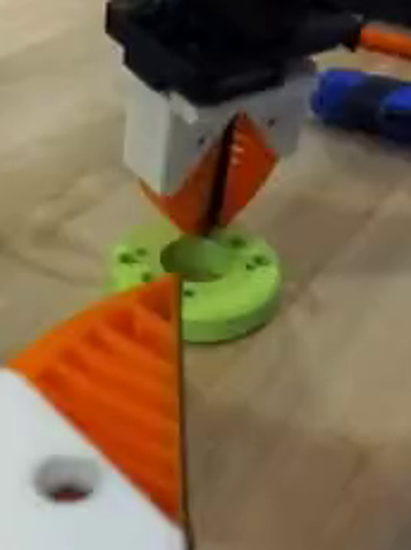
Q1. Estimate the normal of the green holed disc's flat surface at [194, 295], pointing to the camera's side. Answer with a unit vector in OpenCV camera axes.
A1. (0.08, -0.78, -0.62)

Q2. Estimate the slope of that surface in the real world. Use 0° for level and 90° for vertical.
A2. 1 degree

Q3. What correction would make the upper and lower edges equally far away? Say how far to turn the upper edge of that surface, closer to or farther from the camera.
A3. turn it 50 degrees closer to the camera

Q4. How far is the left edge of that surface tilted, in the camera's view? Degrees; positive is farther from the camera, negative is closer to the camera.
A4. -7

